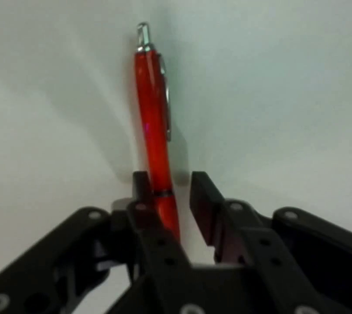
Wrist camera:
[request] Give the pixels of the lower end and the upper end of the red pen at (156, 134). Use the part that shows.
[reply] (169, 241) and (143, 22)
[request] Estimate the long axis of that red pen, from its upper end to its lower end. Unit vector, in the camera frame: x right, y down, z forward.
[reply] x=0.10, y=0.98, z=0.17
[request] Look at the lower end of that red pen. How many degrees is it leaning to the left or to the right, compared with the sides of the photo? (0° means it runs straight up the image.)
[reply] right by 7°
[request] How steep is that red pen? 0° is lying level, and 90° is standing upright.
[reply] 1°
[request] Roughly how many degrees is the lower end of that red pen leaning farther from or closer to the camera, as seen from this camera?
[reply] farther by 6°
